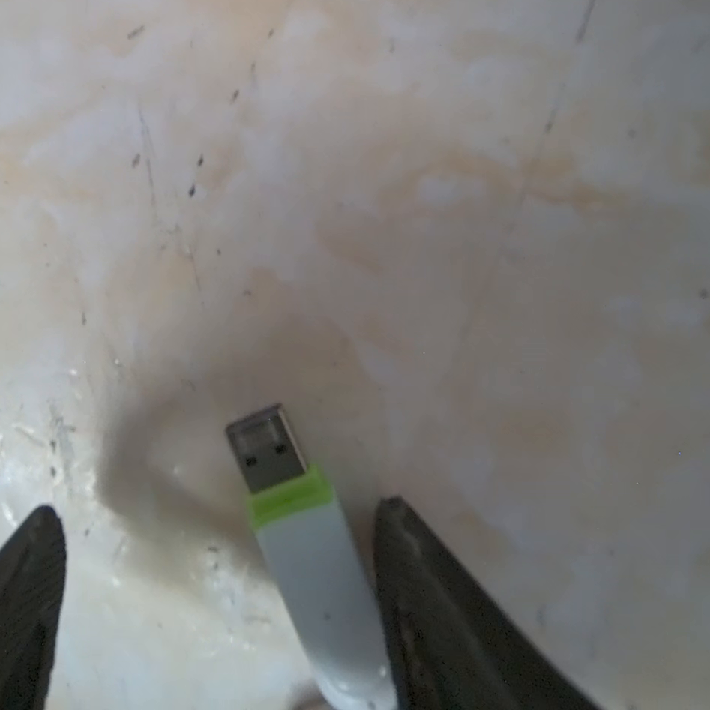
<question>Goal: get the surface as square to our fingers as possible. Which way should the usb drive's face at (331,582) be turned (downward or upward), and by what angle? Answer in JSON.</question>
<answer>{"turn": "down", "degrees": 31}</answer>
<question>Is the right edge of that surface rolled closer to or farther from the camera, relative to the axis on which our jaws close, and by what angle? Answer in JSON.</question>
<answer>{"direction": "closer", "degrees": 12}</answer>
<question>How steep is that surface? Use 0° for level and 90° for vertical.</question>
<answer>8 degrees</answer>
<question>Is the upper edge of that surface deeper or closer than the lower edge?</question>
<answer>Closer</answer>
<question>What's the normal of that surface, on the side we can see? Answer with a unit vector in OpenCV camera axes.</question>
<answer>x=0.05, y=0.11, z=-0.99</answer>
